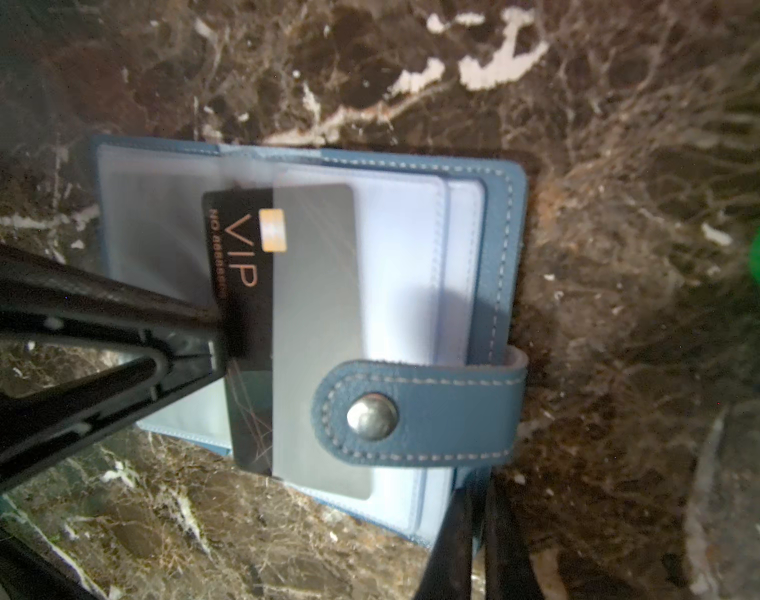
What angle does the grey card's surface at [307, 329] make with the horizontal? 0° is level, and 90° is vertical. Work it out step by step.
Normal (right, down, forward): x=-0.55, y=0.13, z=-0.83
Up: x=-0.57, y=0.12, z=-0.81
Result: 2°.
